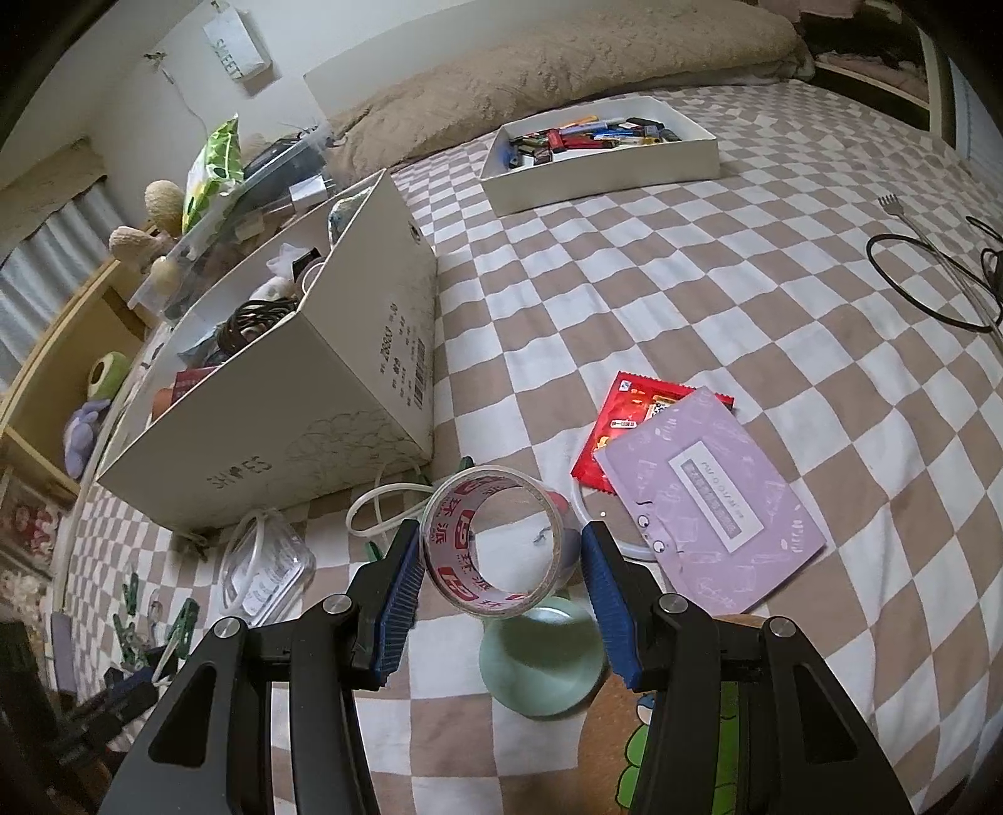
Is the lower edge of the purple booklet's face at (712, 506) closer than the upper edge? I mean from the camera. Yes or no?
Yes
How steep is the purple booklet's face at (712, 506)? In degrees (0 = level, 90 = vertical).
5°
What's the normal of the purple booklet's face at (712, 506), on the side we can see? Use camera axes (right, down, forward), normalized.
(-0.34, -0.53, -0.78)
